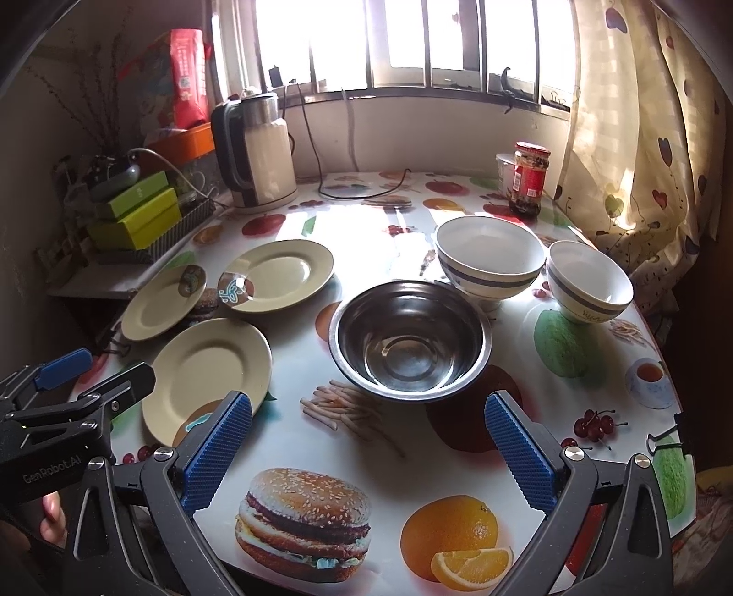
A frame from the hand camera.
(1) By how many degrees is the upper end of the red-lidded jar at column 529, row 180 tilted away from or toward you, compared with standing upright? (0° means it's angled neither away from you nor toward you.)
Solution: away from me by 1°
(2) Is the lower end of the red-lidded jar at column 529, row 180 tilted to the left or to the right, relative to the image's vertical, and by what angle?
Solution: to the left by 9°
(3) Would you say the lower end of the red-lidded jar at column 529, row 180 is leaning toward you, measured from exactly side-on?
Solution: no
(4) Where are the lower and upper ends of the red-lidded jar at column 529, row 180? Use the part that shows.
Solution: column 522, row 216 and column 533, row 144
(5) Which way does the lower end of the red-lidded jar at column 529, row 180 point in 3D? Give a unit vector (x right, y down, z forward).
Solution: [0.07, 0.76, 0.64]
